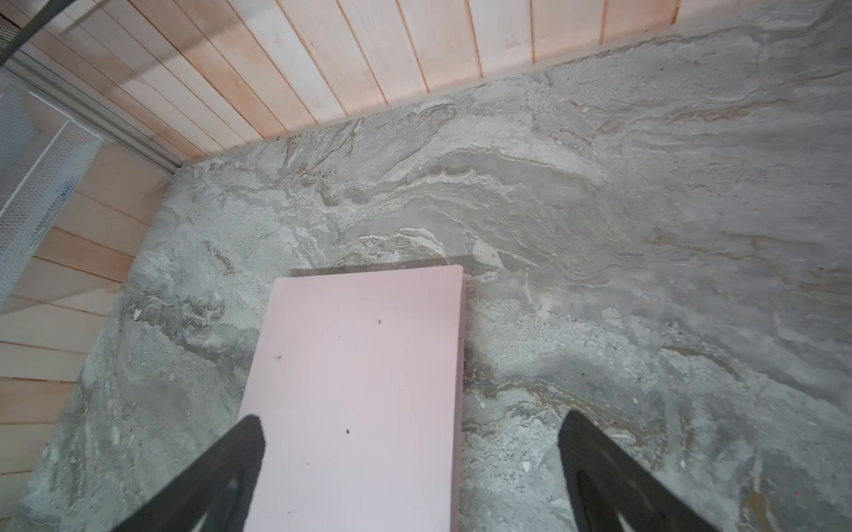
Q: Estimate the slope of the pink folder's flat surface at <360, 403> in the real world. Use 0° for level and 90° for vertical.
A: 0°
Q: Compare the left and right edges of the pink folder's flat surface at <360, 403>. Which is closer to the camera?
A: the right edge
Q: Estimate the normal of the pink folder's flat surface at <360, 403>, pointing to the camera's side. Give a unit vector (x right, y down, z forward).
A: [-0.35, -0.38, -0.86]
